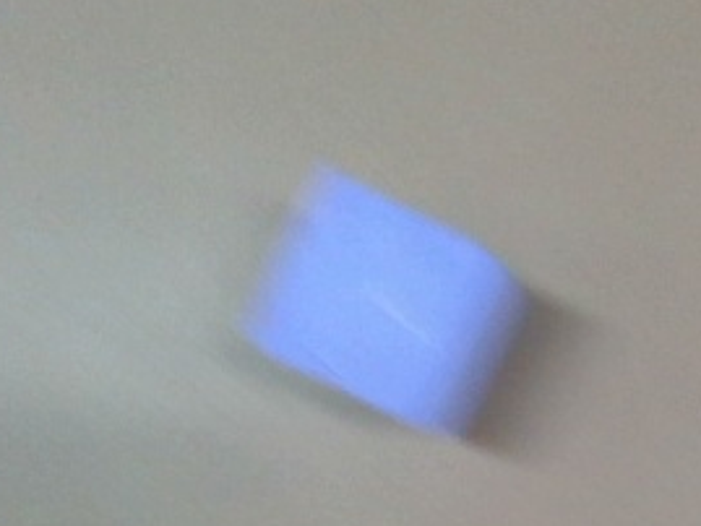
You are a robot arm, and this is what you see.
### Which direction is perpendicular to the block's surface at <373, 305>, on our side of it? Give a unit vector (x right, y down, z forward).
(-0.26, -0.18, -0.95)

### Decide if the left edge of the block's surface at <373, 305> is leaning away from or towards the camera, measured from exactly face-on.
Away

